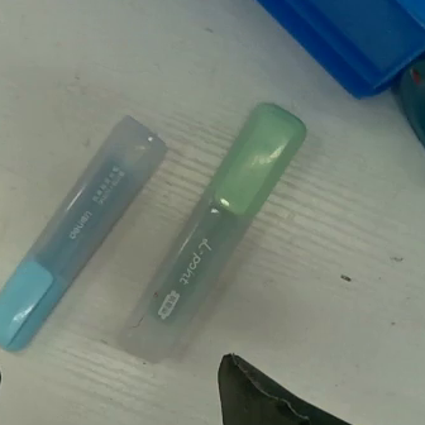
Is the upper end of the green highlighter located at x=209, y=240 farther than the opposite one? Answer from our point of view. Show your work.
Ends: upper x=285, y=109; lower x=140, y=358
Axis, lower to upper (right, down, forward): (0.49, -0.87, -0.09)
Result: No

